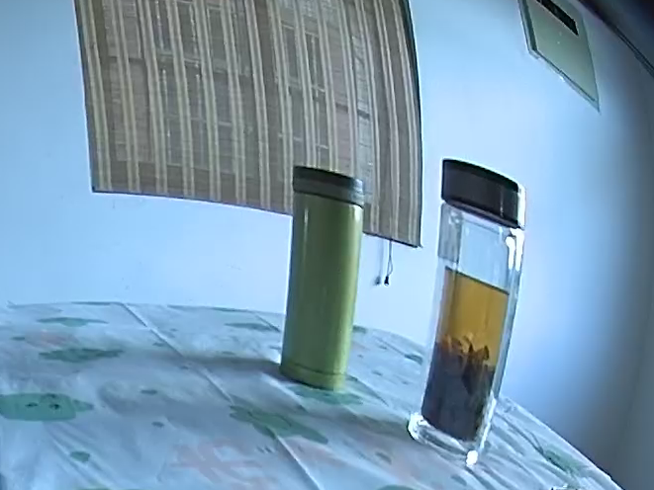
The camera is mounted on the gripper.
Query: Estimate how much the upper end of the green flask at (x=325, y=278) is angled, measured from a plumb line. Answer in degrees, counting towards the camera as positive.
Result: -1
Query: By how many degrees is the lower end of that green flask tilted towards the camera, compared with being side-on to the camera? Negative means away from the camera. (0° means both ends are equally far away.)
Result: -4
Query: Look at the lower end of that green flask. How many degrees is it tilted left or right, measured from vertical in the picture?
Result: Left by 6°
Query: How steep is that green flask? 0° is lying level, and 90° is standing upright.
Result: 89°
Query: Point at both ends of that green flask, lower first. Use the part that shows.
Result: (x=309, y=386) and (x=332, y=170)
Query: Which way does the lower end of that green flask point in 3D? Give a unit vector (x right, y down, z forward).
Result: x=-0.17, y=0.99, z=0.02
